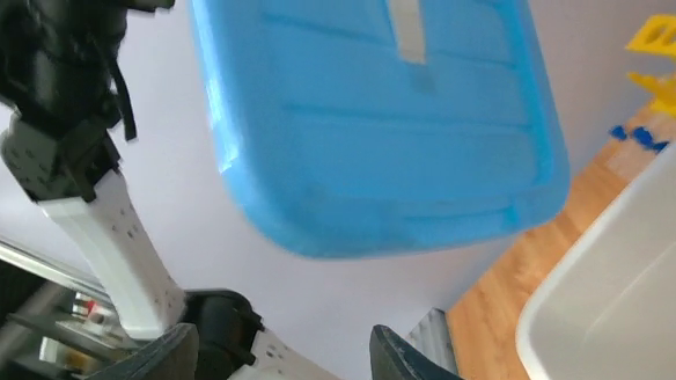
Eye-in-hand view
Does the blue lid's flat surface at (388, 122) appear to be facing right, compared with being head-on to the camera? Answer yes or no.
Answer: Yes
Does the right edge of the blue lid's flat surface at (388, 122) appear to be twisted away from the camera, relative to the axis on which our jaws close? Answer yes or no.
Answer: Yes
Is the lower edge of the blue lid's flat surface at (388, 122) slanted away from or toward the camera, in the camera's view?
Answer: Toward
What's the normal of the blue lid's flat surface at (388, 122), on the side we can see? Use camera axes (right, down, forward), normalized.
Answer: x=0.55, y=-0.36, z=-0.76
